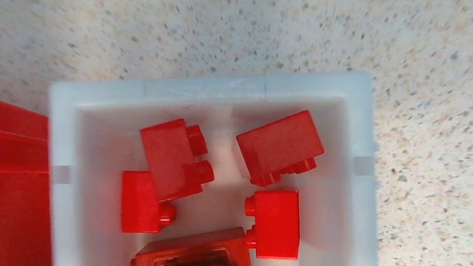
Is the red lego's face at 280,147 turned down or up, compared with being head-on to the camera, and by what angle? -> up by 1 degree
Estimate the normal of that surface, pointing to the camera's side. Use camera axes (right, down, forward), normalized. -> x=-0.01, y=-0.07, z=-1.00
